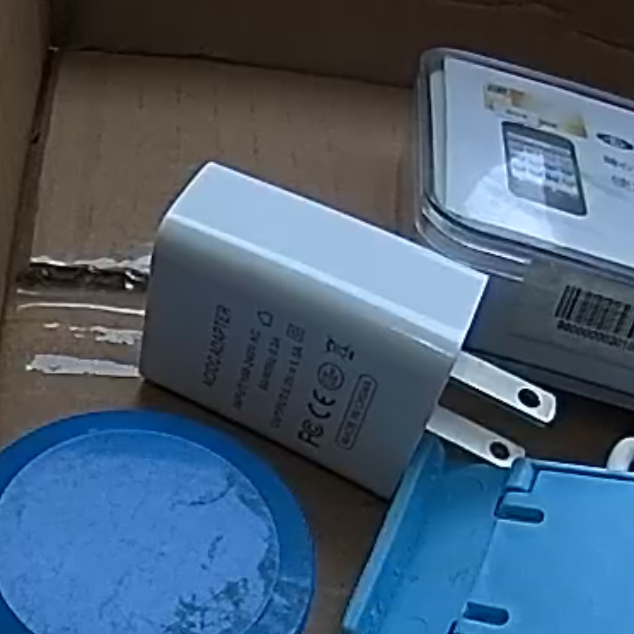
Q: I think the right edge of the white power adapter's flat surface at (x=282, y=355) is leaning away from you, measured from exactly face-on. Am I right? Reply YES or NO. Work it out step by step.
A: Normal (right, down, forward): x=-0.34, y=0.52, z=-0.78
Result: NO
